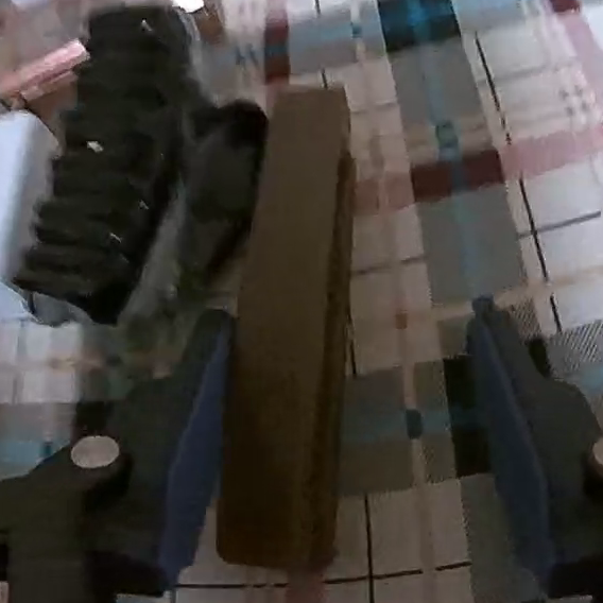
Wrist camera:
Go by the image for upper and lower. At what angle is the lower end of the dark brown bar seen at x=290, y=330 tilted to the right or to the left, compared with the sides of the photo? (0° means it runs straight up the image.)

6° left

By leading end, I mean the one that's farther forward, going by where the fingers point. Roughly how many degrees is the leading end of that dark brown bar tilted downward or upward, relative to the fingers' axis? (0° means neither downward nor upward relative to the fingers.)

42° up

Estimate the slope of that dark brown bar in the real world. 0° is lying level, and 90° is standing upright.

2°

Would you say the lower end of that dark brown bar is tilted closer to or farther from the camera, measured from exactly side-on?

closer

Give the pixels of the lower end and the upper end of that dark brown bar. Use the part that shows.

x=269, y=571 and x=316, y=87

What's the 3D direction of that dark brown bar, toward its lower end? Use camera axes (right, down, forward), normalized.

(-0.09, 0.93, -0.35)

